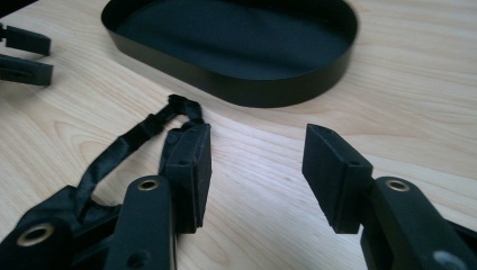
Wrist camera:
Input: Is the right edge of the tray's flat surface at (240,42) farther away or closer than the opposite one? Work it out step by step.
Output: Normal (right, down, forward): (-0.13, -0.60, -0.79)
Result: Closer.
